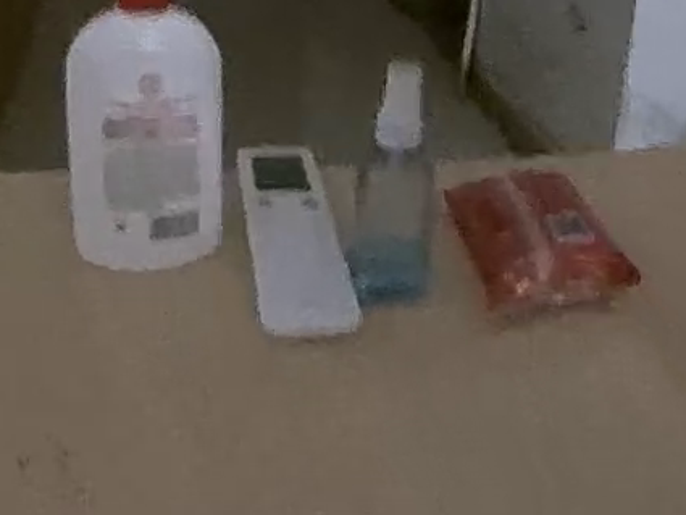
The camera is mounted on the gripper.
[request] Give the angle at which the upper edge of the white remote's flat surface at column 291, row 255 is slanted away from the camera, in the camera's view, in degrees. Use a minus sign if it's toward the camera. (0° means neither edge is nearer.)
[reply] 56
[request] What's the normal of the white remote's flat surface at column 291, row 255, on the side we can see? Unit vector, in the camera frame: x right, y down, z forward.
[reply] [0.04, -0.83, -0.55]
